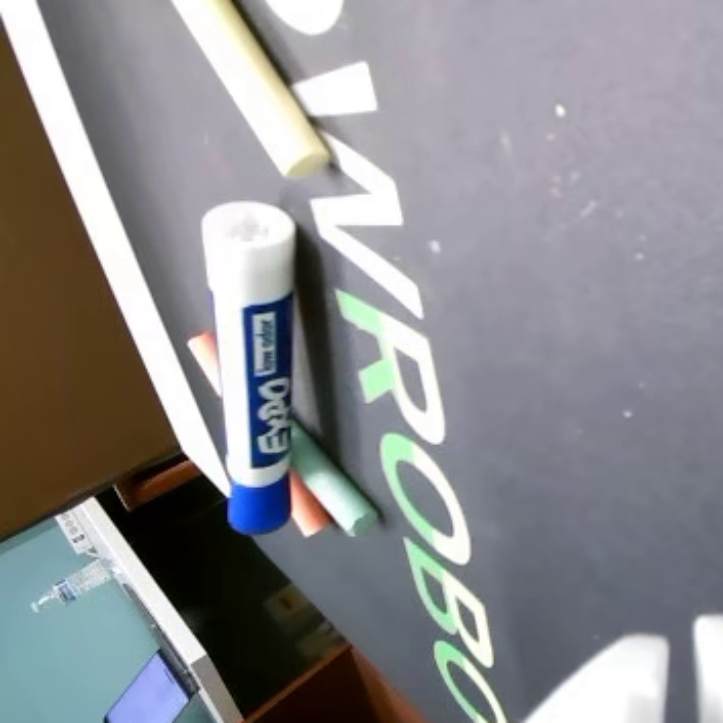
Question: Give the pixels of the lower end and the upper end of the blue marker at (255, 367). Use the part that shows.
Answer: (263, 532) and (246, 204)

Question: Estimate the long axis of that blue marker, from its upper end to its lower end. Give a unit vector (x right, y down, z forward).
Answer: [-0.04, 0.69, 0.72]

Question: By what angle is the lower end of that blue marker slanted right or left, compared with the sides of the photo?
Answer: 3° right.

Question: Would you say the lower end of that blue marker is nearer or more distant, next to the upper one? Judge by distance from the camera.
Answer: More distant.

